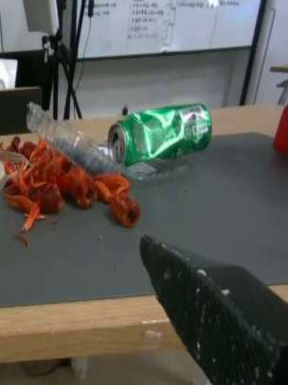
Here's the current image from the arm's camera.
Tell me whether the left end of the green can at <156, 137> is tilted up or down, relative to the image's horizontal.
down
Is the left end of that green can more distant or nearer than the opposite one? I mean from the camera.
nearer
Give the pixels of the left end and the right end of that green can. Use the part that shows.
<108, 147> and <211, 126>
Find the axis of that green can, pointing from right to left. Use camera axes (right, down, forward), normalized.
[-0.84, 0.14, -0.53]
